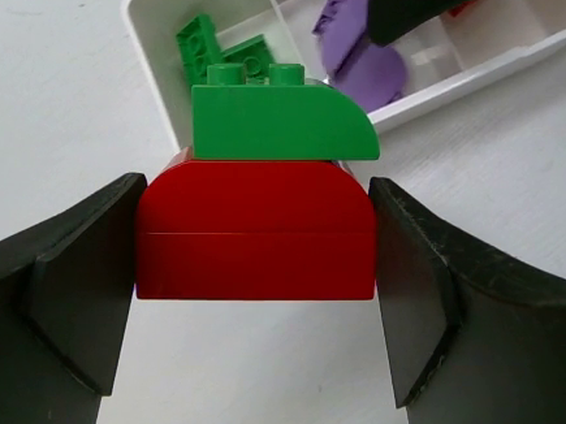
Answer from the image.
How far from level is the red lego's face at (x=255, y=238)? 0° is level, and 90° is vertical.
22°.

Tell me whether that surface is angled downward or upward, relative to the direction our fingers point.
Upward.

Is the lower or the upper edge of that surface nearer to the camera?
The upper edge.

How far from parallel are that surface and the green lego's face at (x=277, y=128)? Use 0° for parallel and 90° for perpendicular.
2°.

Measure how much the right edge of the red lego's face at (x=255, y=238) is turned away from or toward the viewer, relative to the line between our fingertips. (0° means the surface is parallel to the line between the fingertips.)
Away from the viewer by 1°.

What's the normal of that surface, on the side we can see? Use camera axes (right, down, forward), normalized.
[0.01, 0.30, -0.95]

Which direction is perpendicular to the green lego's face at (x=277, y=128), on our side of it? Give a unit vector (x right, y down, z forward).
[0.02, 0.27, -0.96]

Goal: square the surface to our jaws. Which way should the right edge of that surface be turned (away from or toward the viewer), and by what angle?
Turn it toward the viewer by 1°.

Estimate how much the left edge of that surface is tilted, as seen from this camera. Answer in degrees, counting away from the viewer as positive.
0

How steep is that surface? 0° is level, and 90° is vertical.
20°.

